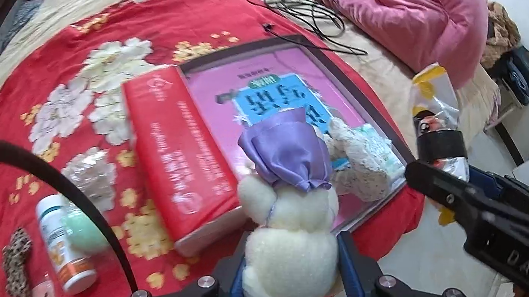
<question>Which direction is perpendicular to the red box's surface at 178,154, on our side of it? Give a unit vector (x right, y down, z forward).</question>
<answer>[0.21, -0.51, -0.84]</answer>
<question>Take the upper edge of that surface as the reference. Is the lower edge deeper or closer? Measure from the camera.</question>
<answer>Closer</answer>
